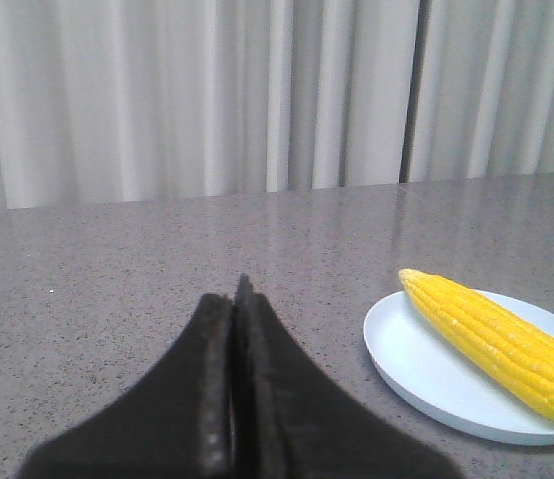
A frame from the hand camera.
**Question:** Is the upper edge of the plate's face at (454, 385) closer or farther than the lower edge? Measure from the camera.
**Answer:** farther

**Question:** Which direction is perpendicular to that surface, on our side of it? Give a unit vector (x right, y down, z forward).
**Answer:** x=0.02, y=-0.91, z=-0.41

